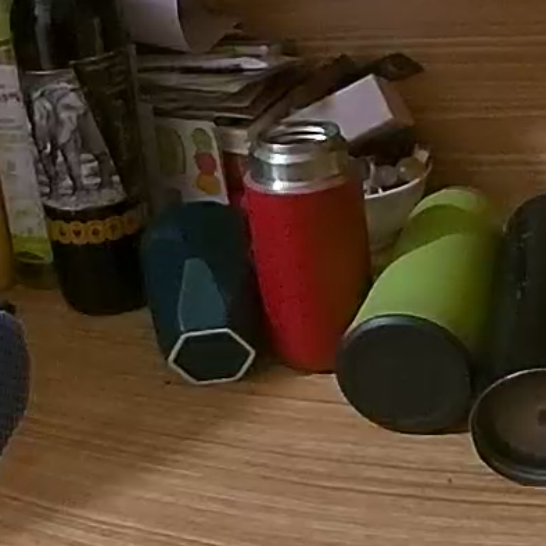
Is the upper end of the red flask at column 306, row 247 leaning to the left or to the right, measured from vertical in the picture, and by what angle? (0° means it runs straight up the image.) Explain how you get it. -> Ends: upper column 294, row 123; lower column 319, row 371
Result: left by 6 degrees
